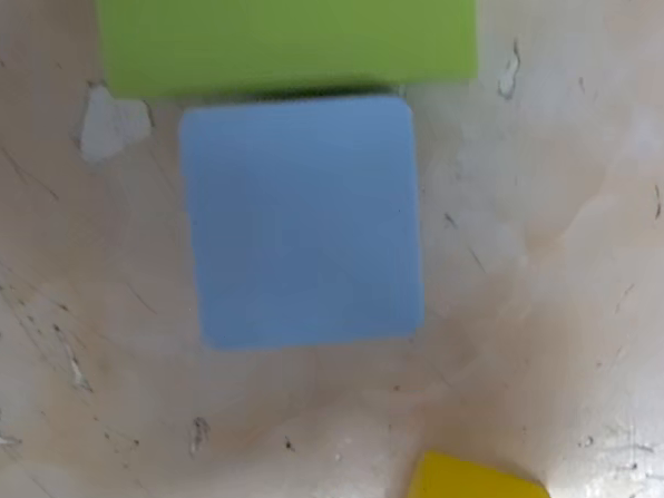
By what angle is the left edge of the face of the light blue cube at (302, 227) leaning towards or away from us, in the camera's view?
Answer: Away from us by 8 degrees.
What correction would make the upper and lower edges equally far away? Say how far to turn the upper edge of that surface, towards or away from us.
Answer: Turn it away from us by 8 degrees.
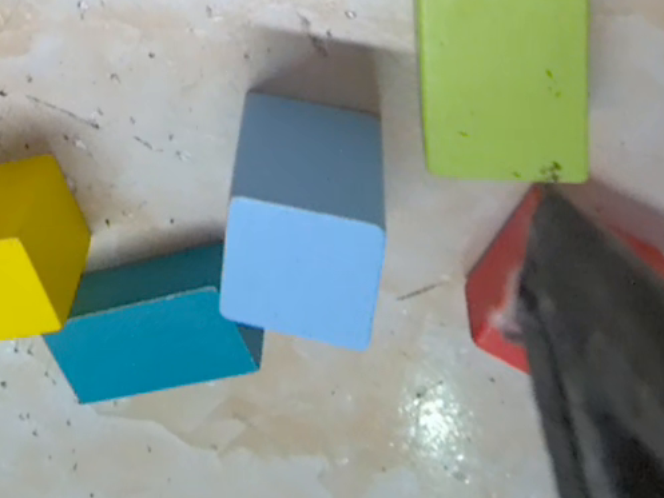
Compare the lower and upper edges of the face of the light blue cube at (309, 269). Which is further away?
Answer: The lower edge.
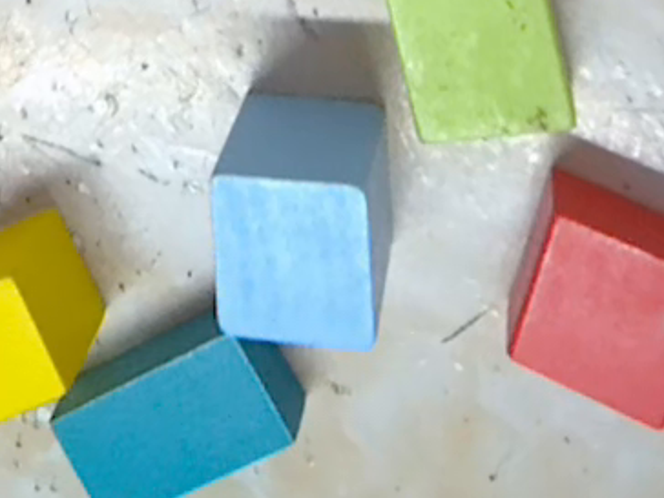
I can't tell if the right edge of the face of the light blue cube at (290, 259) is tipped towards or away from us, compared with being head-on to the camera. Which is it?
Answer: Towards us.
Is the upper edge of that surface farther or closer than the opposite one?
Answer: Closer.
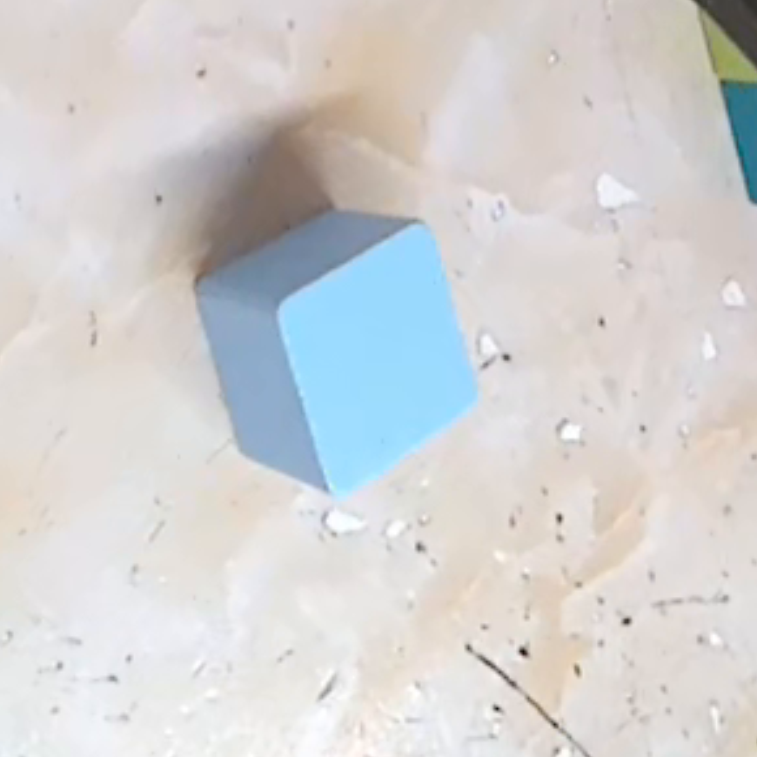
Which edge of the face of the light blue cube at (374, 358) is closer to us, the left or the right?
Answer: The left edge.
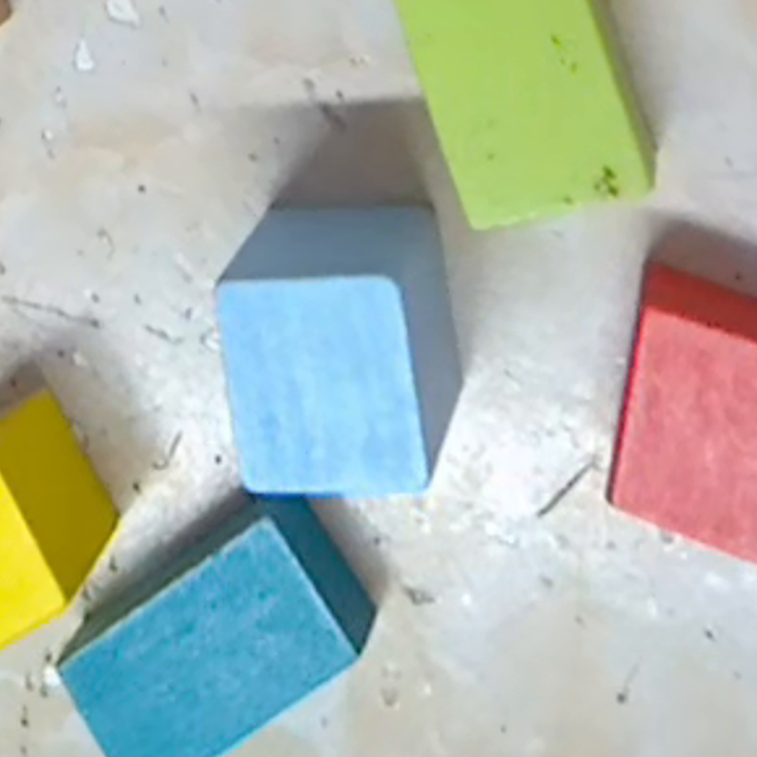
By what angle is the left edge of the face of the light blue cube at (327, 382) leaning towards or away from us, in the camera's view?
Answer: Away from us by 16 degrees.
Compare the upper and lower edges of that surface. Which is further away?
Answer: The lower edge.
